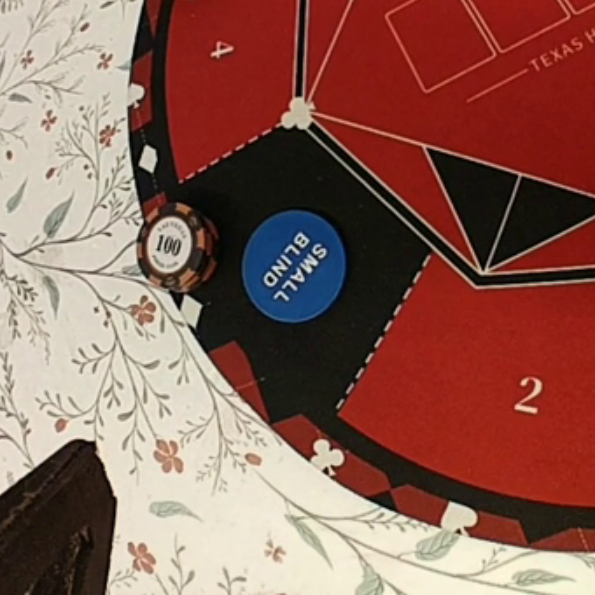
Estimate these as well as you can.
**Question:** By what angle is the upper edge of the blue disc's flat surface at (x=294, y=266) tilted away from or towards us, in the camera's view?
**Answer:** away by 6°

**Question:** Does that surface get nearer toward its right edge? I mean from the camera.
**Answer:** yes

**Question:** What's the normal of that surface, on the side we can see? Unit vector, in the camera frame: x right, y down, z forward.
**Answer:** [-0.42, -0.05, -0.91]

